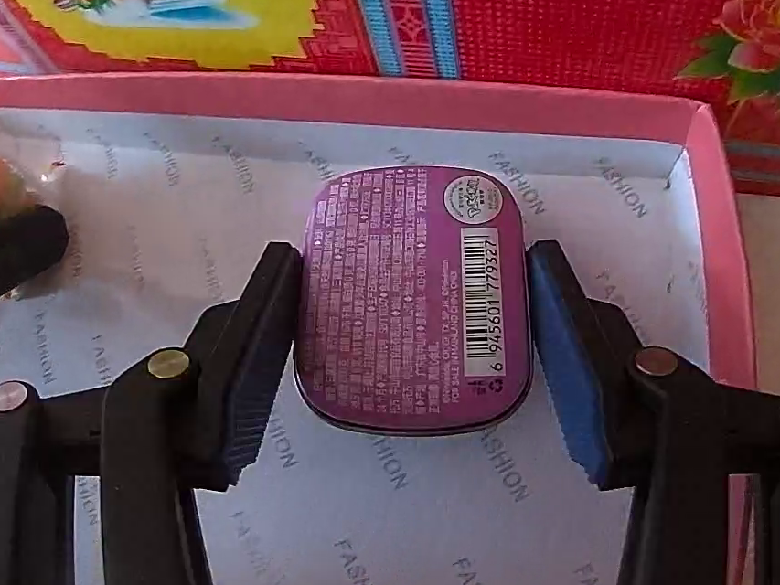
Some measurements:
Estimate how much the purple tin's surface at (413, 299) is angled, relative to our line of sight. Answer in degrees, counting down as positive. -19
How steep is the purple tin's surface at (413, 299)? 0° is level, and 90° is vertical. 5°
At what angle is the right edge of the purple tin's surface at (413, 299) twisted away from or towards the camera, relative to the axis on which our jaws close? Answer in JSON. {"direction": "towards", "degrees": 3}
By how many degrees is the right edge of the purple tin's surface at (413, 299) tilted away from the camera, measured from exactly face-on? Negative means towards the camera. -4
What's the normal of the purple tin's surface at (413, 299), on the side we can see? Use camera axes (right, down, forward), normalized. x=-0.10, y=-0.33, z=-0.94
